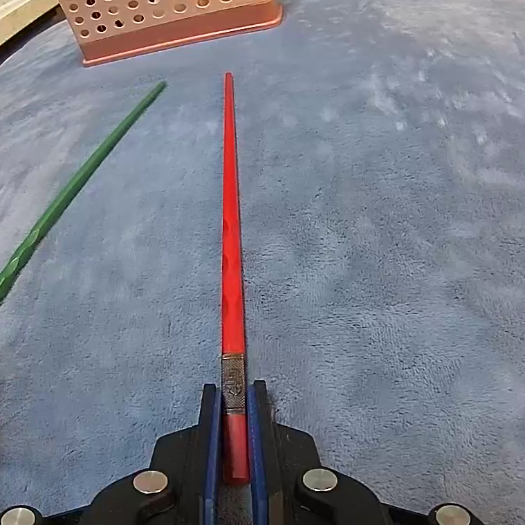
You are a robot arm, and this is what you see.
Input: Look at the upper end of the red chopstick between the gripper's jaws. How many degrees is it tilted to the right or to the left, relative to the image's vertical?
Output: left by 1°
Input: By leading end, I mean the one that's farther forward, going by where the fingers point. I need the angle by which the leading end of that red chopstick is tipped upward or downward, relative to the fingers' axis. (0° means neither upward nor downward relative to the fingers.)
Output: up by 38°
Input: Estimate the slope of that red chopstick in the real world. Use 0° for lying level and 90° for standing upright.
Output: 1°
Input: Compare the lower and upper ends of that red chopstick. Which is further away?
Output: upper
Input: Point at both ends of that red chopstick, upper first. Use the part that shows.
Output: (228,72) and (236,485)
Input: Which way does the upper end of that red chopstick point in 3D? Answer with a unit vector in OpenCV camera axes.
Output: [-0.06, -0.75, 0.65]
